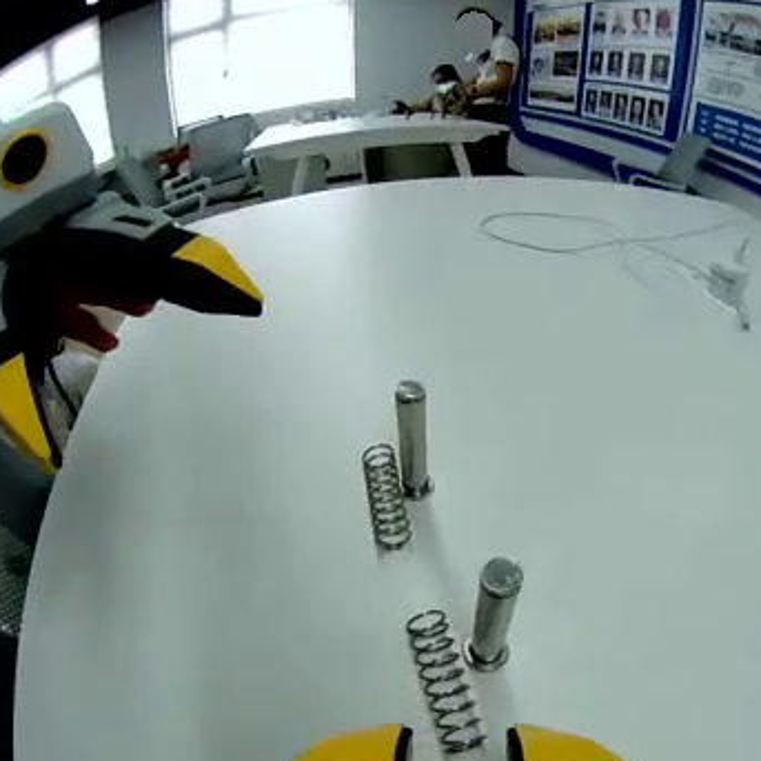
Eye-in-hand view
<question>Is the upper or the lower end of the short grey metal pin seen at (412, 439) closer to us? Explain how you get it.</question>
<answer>Ends: upper (409, 380); lower (416, 498)
Axis, lower to upper (right, down, forward): (-0.08, -0.80, -0.59)
Result: The upper end.</answer>
